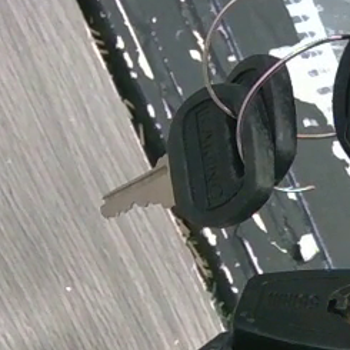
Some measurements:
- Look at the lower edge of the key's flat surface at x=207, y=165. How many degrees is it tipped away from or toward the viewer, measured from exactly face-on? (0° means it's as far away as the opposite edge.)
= 2 deg away
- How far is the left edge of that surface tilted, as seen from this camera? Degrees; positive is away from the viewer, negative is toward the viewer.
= 34
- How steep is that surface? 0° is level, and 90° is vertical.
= 62 deg
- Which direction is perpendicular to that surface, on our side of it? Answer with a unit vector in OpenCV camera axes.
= x=-0.59, y=0.04, z=-0.80
